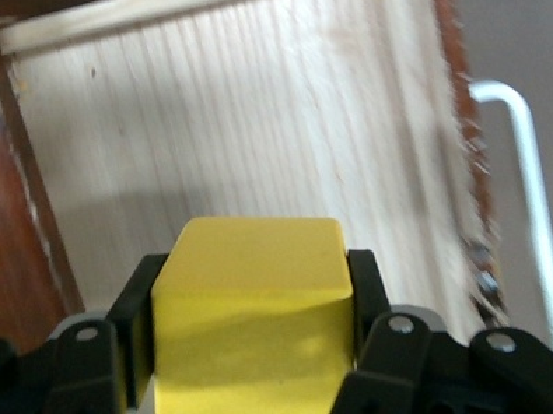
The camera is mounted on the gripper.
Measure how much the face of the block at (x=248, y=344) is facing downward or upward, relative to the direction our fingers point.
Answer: 8 deg up
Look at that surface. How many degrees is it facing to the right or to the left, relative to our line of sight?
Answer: 7 deg left
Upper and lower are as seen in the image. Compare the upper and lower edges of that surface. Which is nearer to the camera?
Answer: upper
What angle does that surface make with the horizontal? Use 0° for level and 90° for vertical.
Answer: 13 deg
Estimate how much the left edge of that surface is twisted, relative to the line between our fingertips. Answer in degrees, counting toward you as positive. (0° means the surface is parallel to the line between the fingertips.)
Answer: -2
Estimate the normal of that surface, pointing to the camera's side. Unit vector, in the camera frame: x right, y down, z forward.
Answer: [-0.06, 0.20, -0.98]
